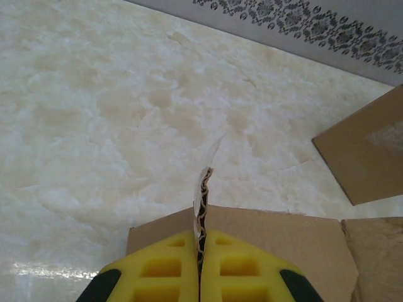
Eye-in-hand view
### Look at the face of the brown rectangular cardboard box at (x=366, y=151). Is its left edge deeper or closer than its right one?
Deeper.

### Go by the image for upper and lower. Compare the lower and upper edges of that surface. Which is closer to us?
The upper edge.

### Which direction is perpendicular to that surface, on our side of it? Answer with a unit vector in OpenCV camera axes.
x=-0.85, y=0.31, z=-0.43

